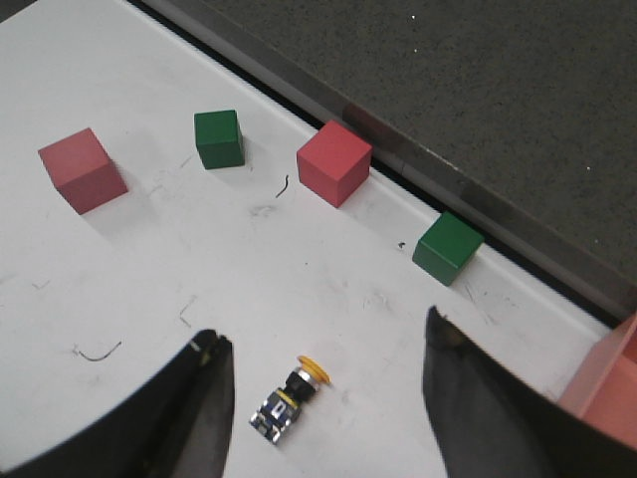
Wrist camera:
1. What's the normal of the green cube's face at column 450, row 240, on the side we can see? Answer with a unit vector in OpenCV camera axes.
(-0.05, -0.42, -0.91)
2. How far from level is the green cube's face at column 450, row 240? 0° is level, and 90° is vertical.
3°
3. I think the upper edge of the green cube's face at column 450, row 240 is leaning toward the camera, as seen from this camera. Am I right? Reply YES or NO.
NO
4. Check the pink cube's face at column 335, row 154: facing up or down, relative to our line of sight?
Up
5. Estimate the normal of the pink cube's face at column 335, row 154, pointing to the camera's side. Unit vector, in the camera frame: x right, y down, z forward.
(-0.03, -0.42, -0.91)
